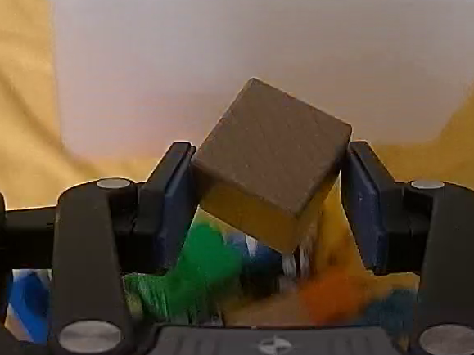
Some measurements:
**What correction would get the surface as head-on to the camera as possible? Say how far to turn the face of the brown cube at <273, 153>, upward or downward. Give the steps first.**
Normal (right, down, forward): x=0.03, y=-0.51, z=-0.86
Result: turn it 33° down

